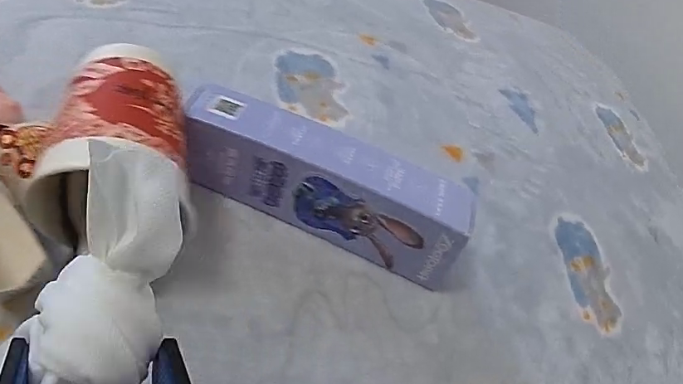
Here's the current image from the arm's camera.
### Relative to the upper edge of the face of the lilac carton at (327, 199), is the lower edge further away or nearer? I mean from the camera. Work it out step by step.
Normal (right, down, forward): (-0.26, 0.61, -0.75)
Result: further away

